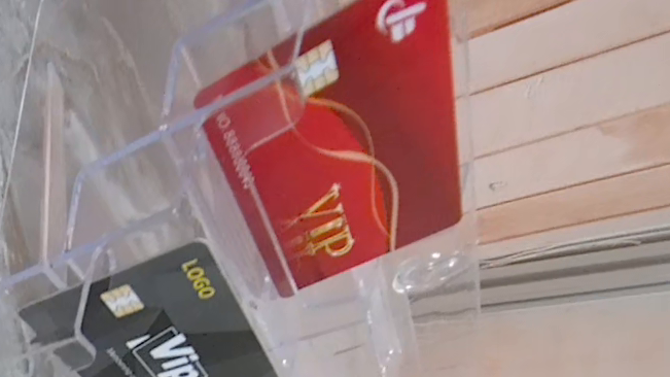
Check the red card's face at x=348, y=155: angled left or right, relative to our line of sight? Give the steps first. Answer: Normal (right, down, forward): x=0.22, y=0.74, z=-0.63
Result: right
